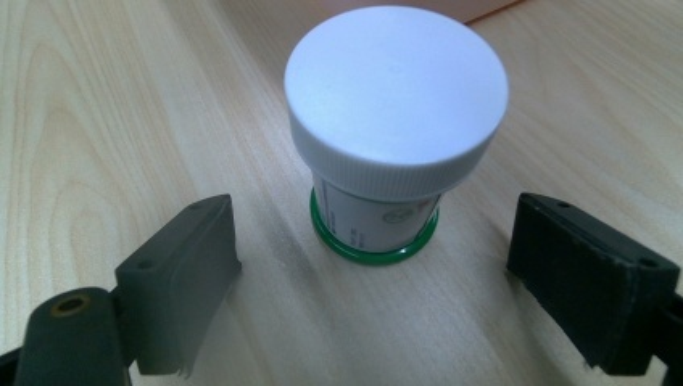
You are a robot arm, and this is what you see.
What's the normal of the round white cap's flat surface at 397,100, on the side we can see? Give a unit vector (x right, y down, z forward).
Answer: (-0.01, -0.48, -0.87)
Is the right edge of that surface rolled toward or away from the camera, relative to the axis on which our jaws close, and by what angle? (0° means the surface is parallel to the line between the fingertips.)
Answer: 1 degree toward
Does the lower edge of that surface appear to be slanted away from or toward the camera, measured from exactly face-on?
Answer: toward
